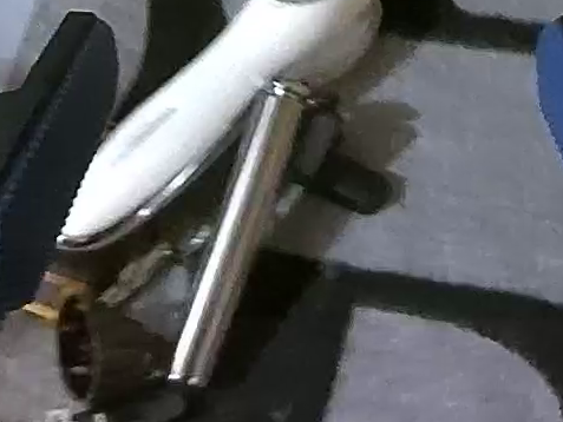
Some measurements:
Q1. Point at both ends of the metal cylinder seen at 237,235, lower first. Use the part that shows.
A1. 184,386 and 290,82

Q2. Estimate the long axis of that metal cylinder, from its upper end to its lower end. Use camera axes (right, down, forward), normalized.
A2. x=-0.30, y=0.94, z=-0.19

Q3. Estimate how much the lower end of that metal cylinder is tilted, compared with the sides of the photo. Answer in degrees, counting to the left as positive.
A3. 19

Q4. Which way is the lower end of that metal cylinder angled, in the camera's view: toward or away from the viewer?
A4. toward

